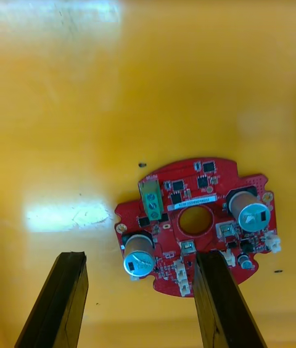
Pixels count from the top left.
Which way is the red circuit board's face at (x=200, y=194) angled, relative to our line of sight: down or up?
down
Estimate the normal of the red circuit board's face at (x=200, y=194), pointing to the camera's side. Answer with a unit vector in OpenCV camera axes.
x=0.05, y=0.41, z=-0.91
